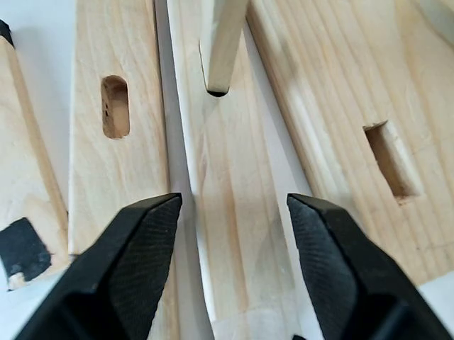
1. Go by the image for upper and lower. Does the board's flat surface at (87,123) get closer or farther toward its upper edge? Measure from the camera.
farther
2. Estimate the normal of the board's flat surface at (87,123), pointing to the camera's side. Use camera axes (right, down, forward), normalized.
(0.12, -0.28, -0.95)
